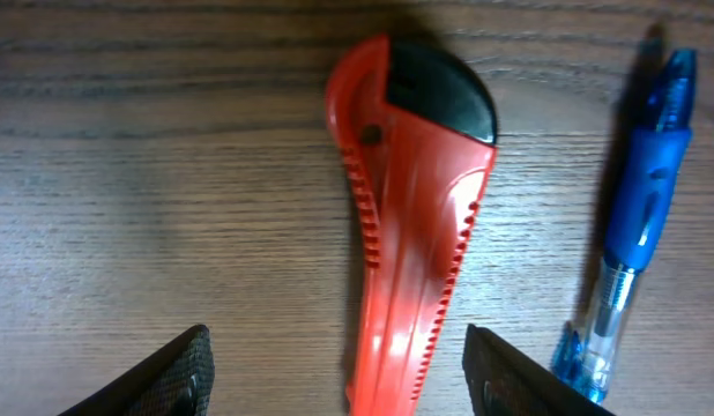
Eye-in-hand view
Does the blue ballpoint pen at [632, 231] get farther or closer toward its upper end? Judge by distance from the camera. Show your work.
Ends: upper [690, 49]; lower [581, 395]
Axis, lower to upper (right, down, forward): (-0.11, -0.86, -0.50)
Result: Closer
